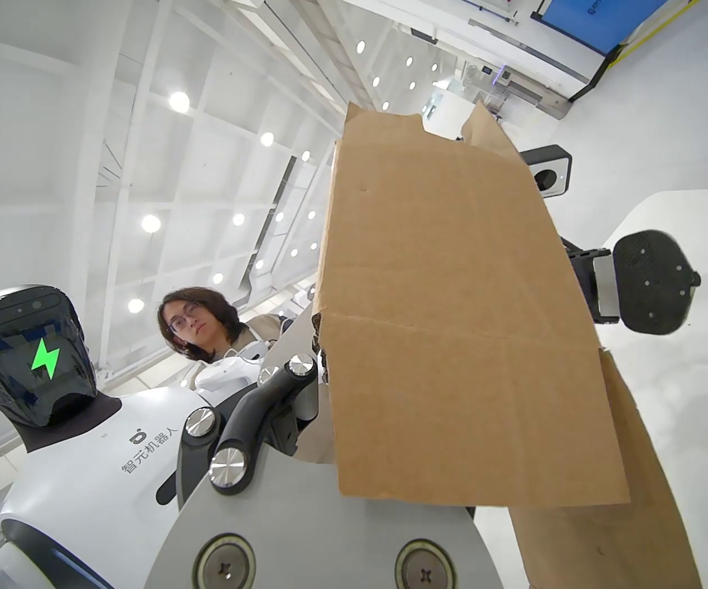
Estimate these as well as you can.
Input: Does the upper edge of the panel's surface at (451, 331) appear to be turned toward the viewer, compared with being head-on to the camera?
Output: Nope
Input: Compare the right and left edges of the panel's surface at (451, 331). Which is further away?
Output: Right
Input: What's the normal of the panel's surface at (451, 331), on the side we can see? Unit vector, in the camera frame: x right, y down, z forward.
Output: [0.16, -0.40, -0.90]
